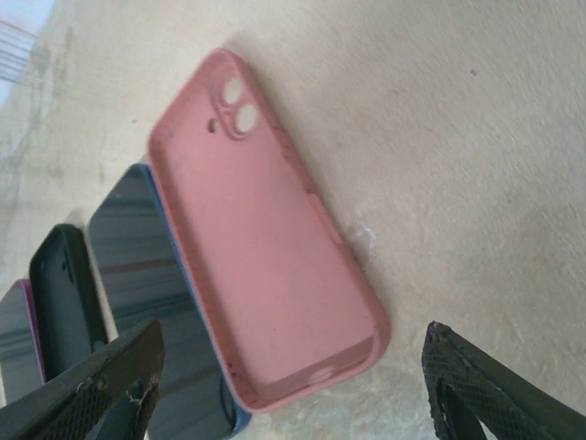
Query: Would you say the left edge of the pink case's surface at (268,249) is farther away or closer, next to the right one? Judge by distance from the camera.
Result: Farther away
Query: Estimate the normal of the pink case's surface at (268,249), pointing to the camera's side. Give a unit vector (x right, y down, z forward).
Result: x=-0.56, y=-0.06, z=-0.83
